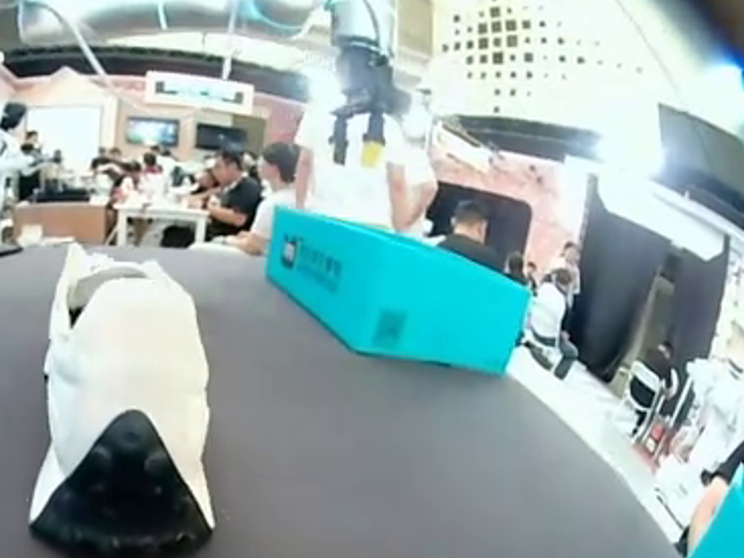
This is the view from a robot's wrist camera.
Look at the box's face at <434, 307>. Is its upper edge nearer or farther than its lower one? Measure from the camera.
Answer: nearer
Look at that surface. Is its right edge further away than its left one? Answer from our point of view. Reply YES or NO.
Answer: YES
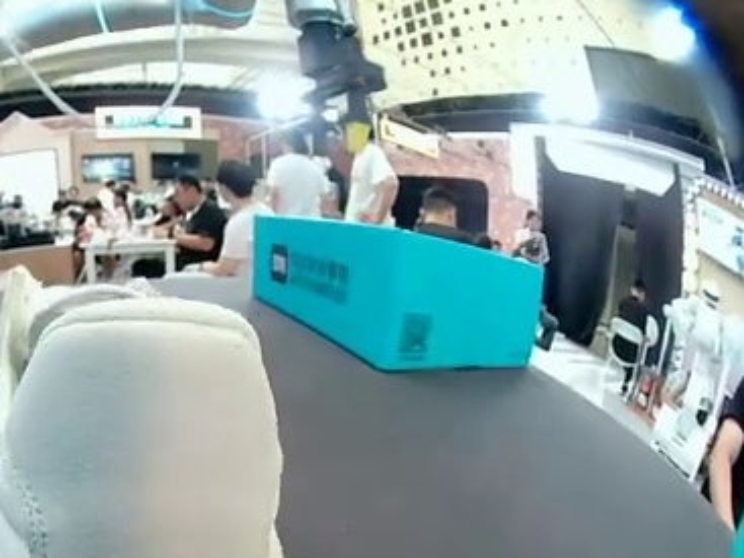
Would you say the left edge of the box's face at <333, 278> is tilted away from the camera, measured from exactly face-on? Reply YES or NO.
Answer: YES
